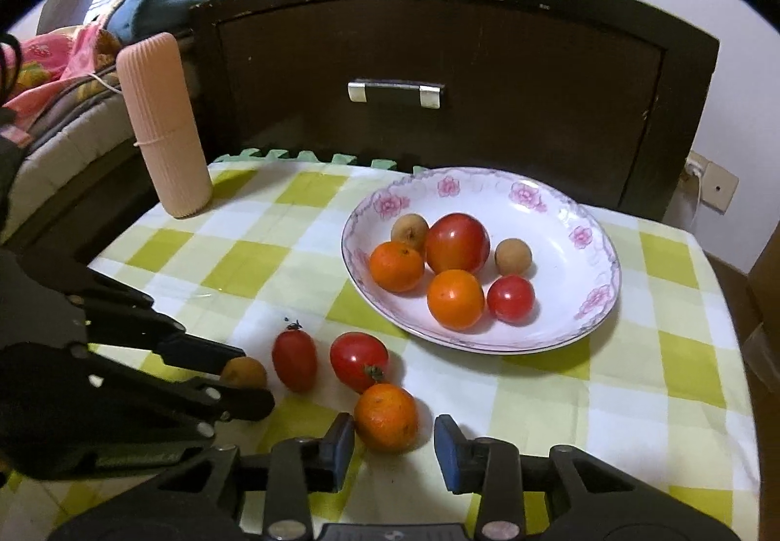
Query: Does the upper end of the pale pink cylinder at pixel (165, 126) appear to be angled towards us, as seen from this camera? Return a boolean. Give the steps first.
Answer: Ends: upper (145, 39); lower (193, 213)
Axis, lower to upper (right, down, forward): [0.03, -0.72, -0.69]
Result: true
